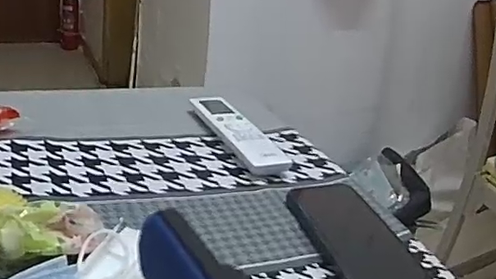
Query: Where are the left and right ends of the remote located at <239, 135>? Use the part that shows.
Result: <194, 95> and <284, 175>
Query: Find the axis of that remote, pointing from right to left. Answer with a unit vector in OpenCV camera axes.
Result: x=-0.50, y=-0.41, z=0.76
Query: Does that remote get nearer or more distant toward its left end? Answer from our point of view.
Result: More distant
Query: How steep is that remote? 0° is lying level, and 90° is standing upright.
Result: 0 degrees
